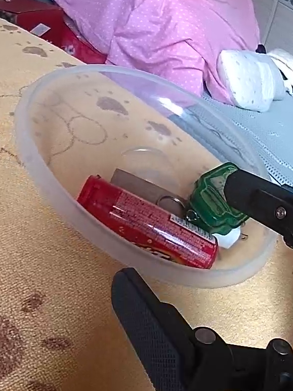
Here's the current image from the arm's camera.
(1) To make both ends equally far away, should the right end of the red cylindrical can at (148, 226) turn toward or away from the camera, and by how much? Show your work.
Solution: Ends: right (213, 263); left (81, 190)
Axis, left to right (right, down, forward): x=0.89, y=0.46, z=0.07
Result: Turn it 7 deg toward the camera.
